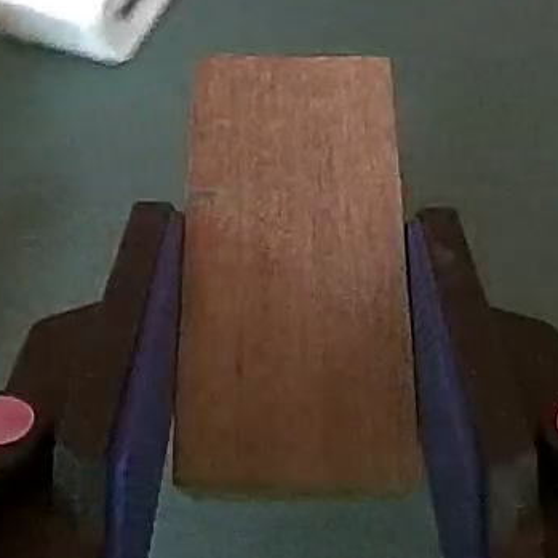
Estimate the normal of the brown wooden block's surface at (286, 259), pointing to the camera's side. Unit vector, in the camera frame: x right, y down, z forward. [-0.06, -0.39, -0.92]
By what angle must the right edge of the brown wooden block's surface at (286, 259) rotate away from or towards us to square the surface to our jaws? Turn it away from us by 3°
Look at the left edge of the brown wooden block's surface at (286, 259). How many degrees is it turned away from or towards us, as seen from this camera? Away by 3°
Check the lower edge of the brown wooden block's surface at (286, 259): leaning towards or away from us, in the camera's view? Towards
